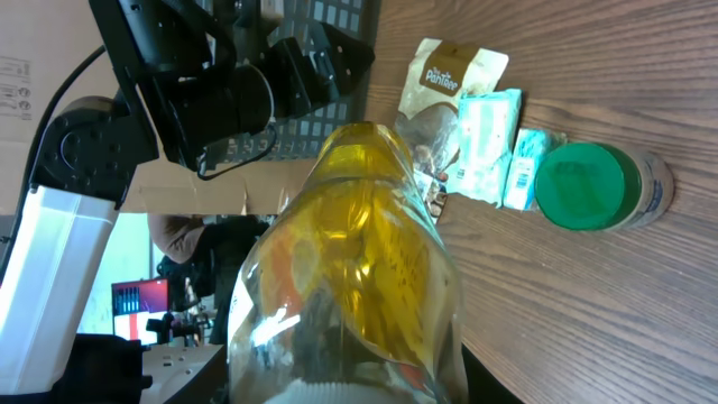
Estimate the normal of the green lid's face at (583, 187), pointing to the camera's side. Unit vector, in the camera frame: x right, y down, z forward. [-0.83, -0.02, -0.56]
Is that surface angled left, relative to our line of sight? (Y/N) Y
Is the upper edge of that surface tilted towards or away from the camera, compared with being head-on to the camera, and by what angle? Away by 3 degrees
